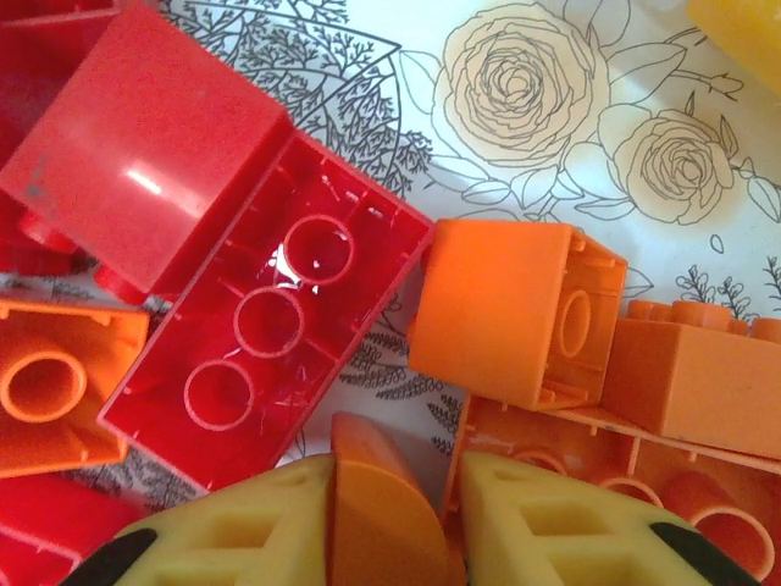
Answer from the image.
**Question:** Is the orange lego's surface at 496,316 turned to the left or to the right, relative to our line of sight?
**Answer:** To the left.

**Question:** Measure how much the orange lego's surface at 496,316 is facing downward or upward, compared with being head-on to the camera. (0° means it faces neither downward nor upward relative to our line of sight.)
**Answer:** 5° upward.

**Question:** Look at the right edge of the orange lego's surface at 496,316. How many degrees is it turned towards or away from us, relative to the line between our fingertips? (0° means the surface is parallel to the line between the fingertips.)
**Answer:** 40° towards us.

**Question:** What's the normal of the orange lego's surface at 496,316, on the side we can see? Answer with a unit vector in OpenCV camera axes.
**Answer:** (-0.65, -0.11, -0.75)

